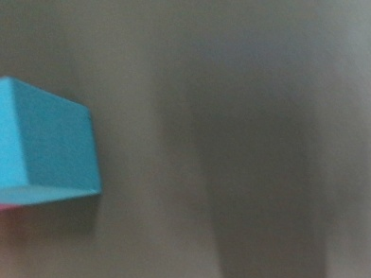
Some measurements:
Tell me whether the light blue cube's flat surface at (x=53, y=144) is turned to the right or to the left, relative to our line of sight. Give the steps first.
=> Normal (right, down, forward): (0.90, -0.18, -0.40)
Result: Right.
